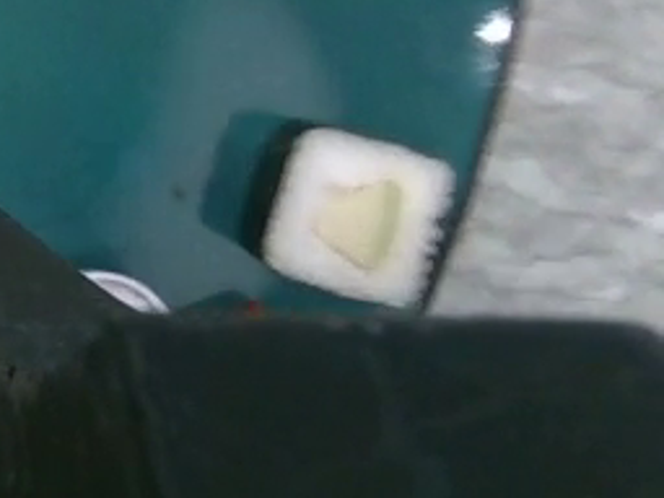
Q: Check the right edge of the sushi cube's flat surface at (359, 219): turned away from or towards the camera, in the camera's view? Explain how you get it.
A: Normal (right, down, forward): (0.36, 0.21, -0.91)
Result: away
